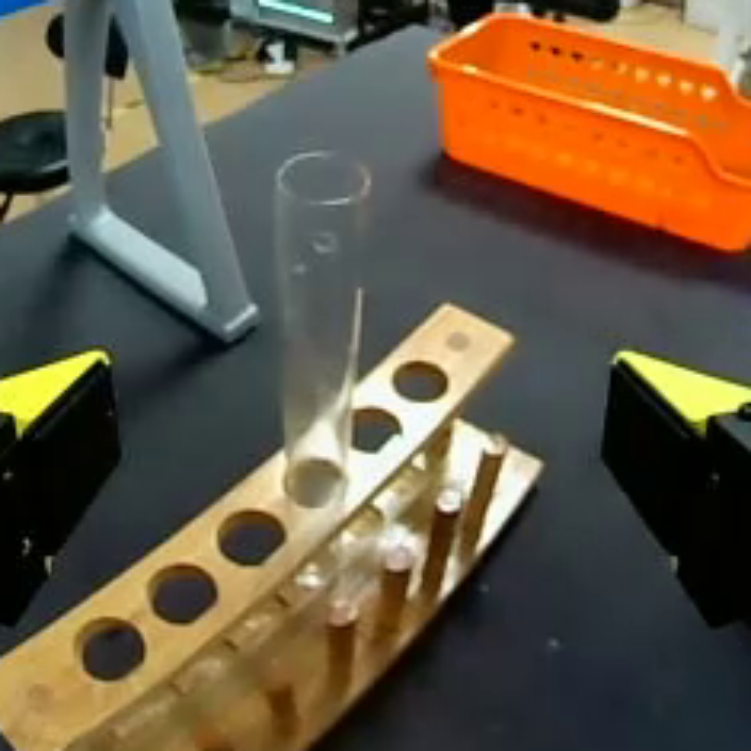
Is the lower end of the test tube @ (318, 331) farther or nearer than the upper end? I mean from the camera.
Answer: farther
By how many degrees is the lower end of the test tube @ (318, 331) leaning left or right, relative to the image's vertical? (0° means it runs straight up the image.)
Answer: 2 deg left
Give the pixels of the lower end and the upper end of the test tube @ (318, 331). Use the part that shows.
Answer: (314, 509) and (323, 152)
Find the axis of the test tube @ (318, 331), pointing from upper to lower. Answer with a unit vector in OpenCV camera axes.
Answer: x=-0.07, y=0.65, z=0.76
